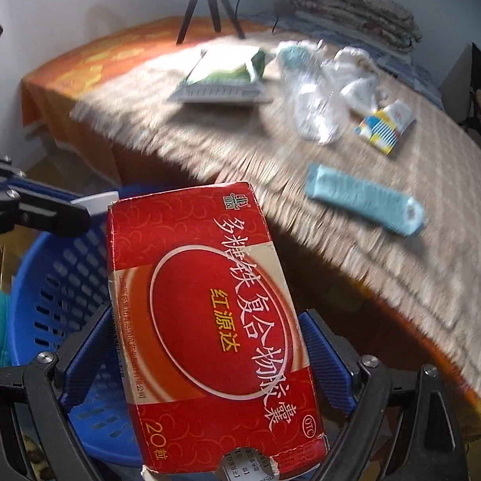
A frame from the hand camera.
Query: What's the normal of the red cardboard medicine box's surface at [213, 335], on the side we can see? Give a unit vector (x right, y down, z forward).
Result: [0.14, -0.46, -0.88]
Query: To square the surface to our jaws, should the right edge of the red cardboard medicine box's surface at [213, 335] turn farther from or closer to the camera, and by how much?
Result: 0 degrees
